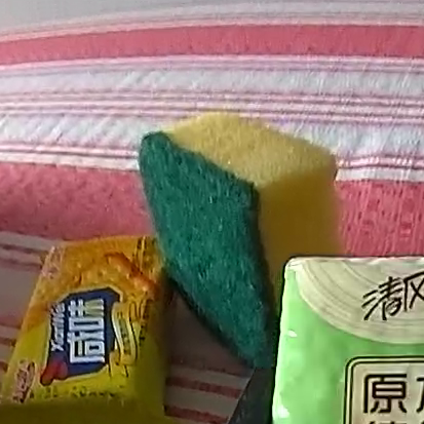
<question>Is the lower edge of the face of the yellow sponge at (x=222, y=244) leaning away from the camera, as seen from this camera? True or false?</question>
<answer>true</answer>
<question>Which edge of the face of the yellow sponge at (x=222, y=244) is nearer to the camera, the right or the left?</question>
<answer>right</answer>
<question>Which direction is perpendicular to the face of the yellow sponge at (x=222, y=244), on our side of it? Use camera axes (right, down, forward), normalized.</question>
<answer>[-0.76, 0.45, -0.47]</answer>
